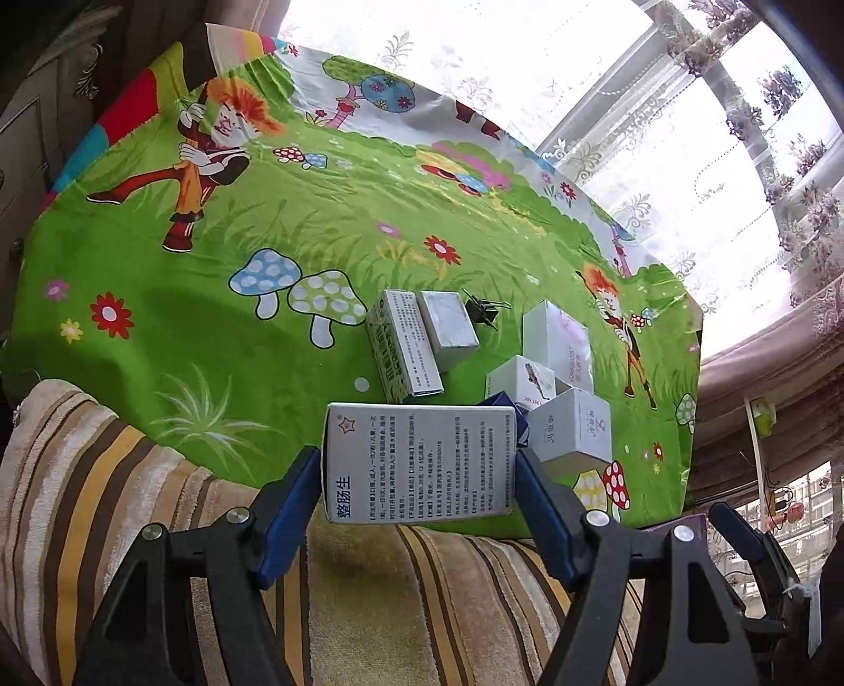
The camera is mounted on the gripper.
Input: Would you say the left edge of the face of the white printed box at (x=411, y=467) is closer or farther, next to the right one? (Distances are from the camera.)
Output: Closer
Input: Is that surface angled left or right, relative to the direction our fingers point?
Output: Right
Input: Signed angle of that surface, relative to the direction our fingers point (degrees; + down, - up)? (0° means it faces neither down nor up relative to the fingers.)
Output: -29
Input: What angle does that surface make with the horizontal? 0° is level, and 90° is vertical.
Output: 19°
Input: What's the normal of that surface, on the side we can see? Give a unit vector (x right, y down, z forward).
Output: x=0.24, y=-0.29, z=-0.93
